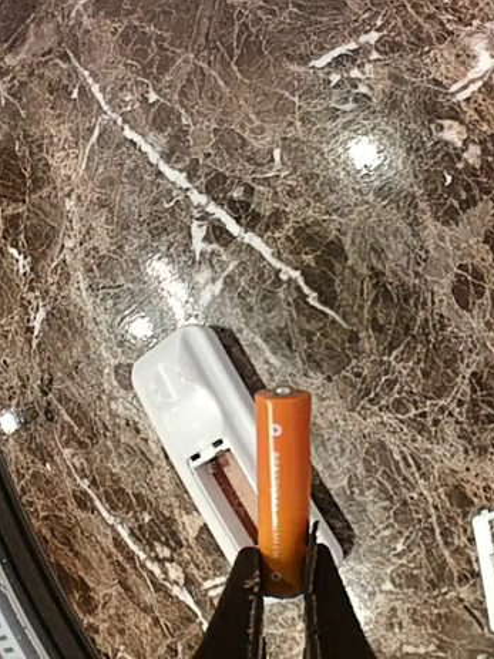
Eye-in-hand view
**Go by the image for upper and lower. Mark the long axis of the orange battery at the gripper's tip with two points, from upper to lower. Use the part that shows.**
(285, 387) and (282, 595)

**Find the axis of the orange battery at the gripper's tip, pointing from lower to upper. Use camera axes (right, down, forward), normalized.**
x=0.01, y=-1.00, z=0.00

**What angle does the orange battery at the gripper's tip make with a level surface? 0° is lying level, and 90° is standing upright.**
2 degrees

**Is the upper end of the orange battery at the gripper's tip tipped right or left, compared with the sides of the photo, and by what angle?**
1 degree right

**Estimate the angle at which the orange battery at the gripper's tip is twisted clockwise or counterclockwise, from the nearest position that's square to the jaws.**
1 degree clockwise

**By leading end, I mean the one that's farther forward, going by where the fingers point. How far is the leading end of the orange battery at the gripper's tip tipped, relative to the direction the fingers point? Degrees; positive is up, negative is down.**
63

